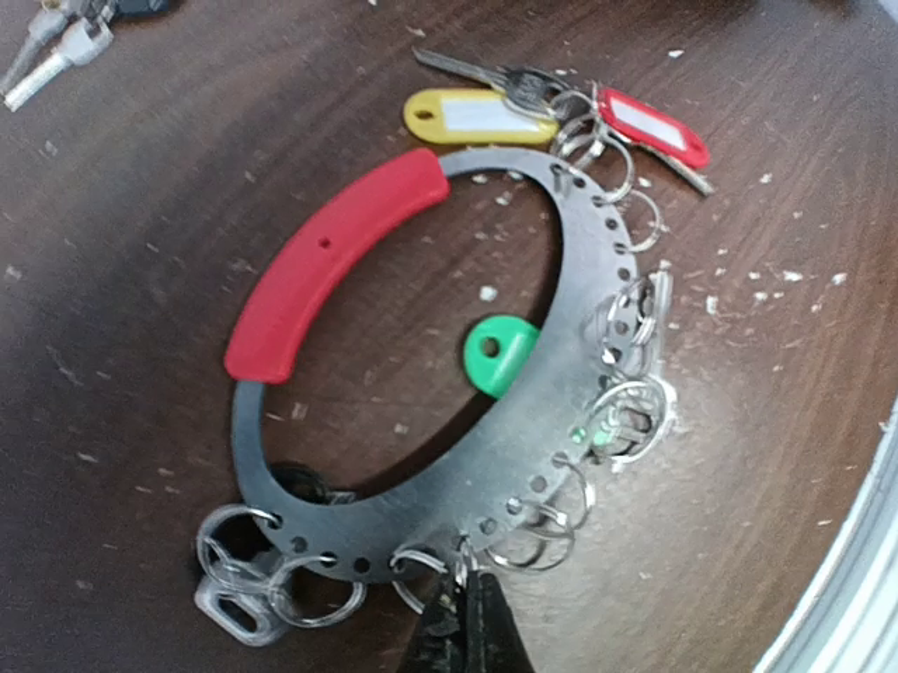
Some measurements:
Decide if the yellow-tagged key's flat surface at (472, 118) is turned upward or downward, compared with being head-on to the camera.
up
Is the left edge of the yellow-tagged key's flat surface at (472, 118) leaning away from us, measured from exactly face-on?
nope
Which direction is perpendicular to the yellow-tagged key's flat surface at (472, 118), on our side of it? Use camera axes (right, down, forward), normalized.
x=0.11, y=-0.21, z=-0.97
